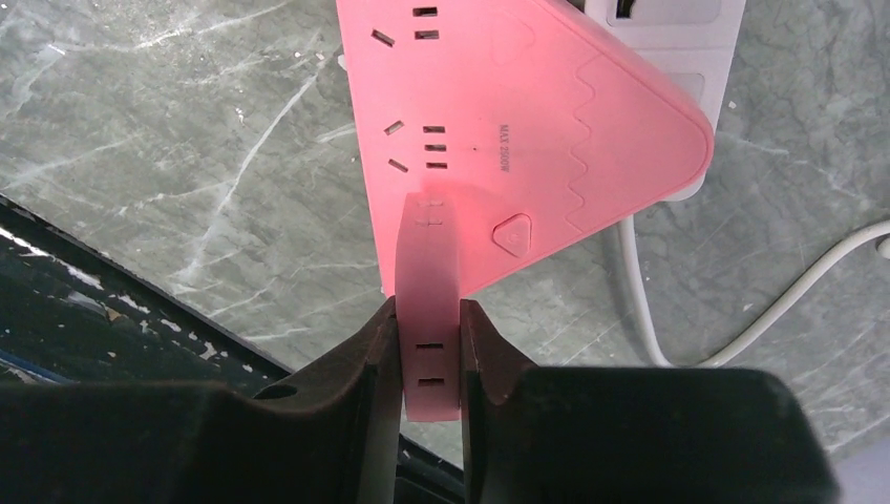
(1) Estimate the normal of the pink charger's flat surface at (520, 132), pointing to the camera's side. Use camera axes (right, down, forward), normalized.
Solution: x=-0.15, y=0.50, z=-0.86
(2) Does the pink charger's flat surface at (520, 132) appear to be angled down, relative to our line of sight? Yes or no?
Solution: Yes
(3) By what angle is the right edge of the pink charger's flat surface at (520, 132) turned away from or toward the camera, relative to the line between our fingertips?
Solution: Toward by 7 degrees
